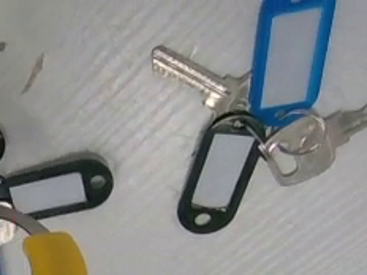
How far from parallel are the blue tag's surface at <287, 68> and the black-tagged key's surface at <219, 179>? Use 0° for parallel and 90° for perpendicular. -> 6 degrees
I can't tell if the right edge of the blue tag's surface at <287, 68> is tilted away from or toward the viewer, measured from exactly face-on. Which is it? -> Away
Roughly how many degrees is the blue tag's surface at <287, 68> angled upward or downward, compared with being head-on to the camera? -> Down by 11 degrees
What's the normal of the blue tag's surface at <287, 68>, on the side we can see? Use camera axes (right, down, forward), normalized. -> x=0.16, y=0.26, z=-0.95
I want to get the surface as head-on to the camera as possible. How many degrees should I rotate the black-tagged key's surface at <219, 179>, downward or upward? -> Turn it up by 23 degrees
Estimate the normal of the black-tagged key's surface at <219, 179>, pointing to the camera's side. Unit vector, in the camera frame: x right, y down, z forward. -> x=0.08, y=0.33, z=-0.94
